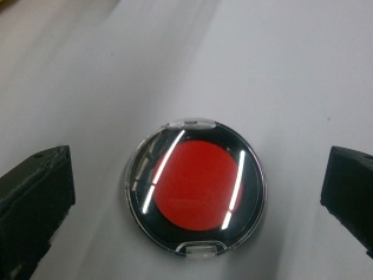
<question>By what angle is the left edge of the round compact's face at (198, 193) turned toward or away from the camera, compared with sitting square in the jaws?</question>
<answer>0°.</answer>
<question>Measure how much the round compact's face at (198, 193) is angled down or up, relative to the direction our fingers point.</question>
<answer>40° up.</answer>
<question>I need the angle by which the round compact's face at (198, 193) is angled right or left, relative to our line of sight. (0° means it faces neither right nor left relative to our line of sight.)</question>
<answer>5° right.</answer>
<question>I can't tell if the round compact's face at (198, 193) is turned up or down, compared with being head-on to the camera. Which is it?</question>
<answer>Up.</answer>
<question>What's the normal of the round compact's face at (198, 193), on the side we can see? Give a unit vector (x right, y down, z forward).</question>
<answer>(0.04, -0.37, -0.93)</answer>
